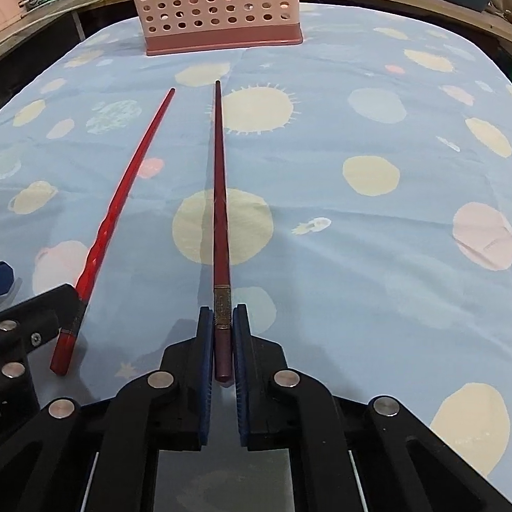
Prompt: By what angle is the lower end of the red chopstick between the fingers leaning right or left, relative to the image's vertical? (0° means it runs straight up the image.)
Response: 1° right

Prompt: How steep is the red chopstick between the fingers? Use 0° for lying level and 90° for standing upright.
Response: 4°

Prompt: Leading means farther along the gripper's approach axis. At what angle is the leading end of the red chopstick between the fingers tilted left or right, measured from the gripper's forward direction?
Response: 1° left

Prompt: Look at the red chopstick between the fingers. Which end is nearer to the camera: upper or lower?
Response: lower

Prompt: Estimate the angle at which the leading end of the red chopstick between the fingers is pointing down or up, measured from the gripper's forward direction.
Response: 36° up

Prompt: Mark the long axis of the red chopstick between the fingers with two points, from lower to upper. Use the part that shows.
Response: (223,383) and (218,80)

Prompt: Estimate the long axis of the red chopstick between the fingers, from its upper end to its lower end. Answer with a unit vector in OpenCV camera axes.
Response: (0.08, 0.81, -0.58)

